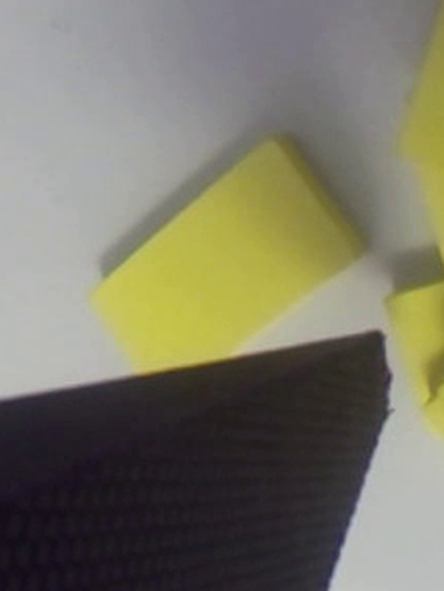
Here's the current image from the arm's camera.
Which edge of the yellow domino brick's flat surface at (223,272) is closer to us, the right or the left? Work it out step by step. Normal (right, down, forward): (-0.43, 0.20, -0.88)
Result: Right
